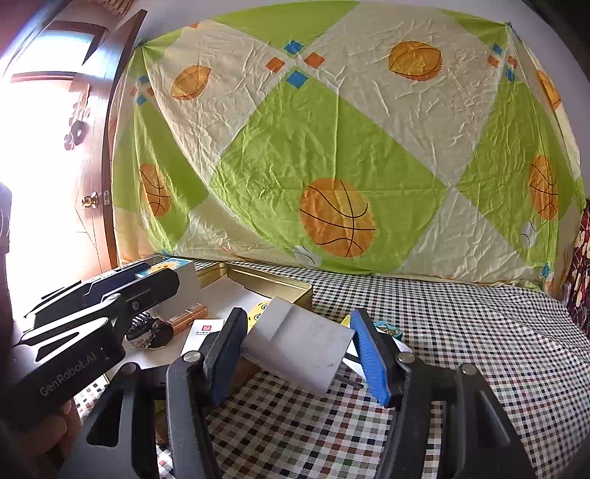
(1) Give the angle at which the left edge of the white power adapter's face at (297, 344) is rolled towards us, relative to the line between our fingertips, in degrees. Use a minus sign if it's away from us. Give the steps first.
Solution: Normal (right, down, forward): x=-0.02, y=-0.72, z=-0.69
Line between the fingertips: x=1.00, y=0.00, z=-0.01
Result: -1
